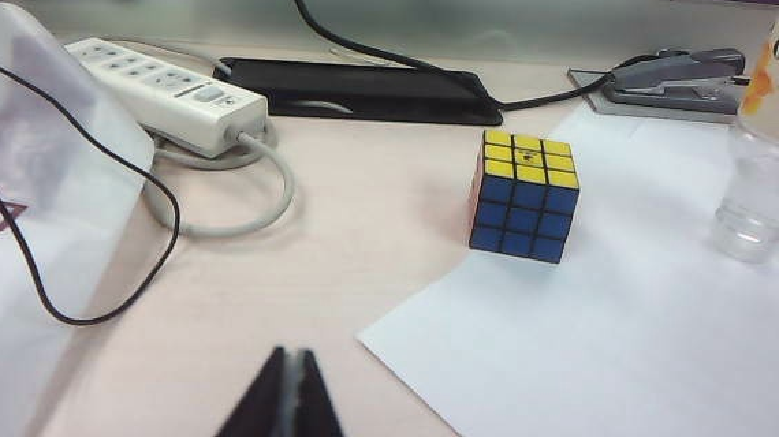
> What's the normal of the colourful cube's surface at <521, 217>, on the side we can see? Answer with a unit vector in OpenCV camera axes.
x=-0.12, y=0.59, z=-0.80
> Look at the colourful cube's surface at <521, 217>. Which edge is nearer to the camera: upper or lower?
the upper edge
